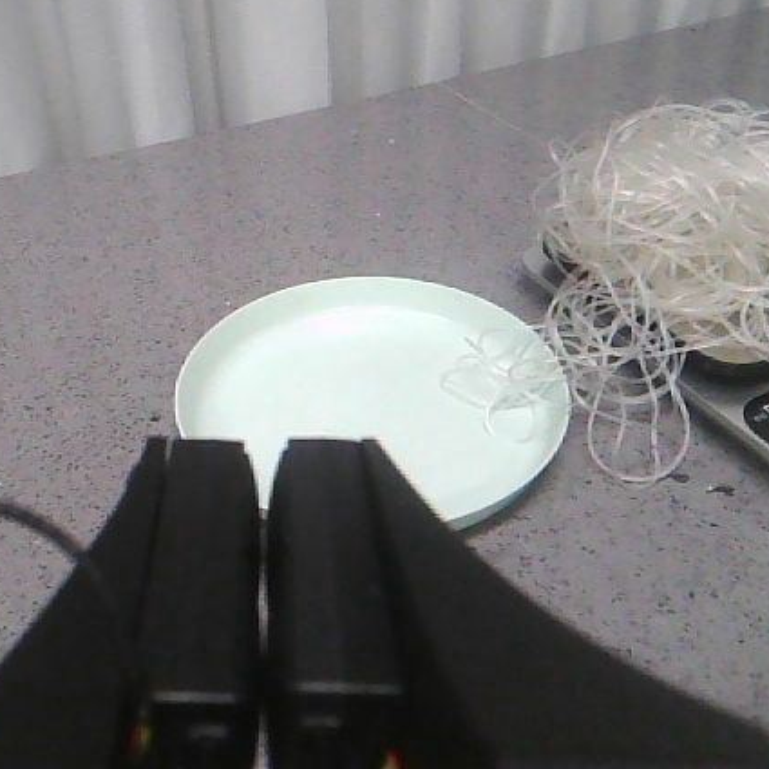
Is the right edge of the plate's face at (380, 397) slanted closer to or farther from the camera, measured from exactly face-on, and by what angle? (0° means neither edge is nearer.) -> 2° closer to the camera.
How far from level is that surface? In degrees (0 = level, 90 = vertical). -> 1°.
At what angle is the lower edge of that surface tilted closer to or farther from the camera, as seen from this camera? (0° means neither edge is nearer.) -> 49° closer to the camera.
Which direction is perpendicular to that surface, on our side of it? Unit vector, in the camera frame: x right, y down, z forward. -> [-0.02, -0.77, -0.64]
